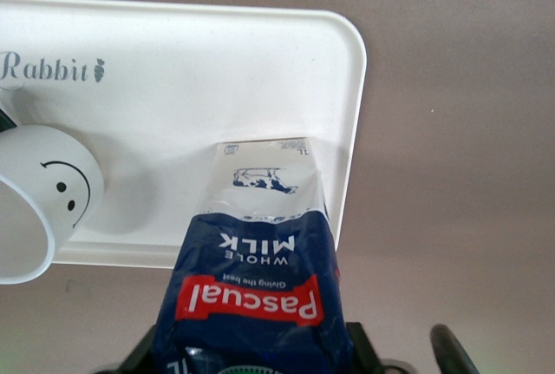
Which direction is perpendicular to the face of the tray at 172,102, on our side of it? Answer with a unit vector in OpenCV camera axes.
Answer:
[-0.01, 0.44, -0.90]
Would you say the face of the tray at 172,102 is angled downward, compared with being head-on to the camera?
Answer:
yes
